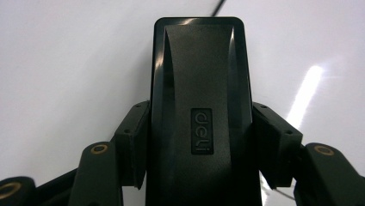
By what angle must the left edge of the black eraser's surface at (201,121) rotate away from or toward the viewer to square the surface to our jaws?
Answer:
0°.
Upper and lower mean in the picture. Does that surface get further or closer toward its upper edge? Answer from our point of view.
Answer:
Further.
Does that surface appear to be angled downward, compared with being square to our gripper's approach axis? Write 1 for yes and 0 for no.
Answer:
0
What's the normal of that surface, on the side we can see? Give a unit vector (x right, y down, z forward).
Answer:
x=0.00, y=-0.27, z=-0.96
